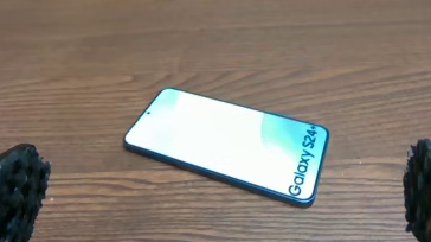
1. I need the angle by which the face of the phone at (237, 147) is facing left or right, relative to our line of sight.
2° left.
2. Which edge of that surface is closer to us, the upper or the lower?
Lower.
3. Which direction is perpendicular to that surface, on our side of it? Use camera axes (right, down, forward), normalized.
x=-0.06, y=-0.70, z=-0.71
